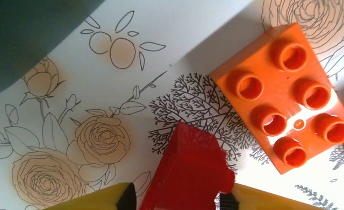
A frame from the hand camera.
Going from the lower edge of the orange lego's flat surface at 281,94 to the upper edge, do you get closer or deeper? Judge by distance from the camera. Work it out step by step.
Normal (right, down, forward): (-0.05, 0.28, -0.96)
Result: closer
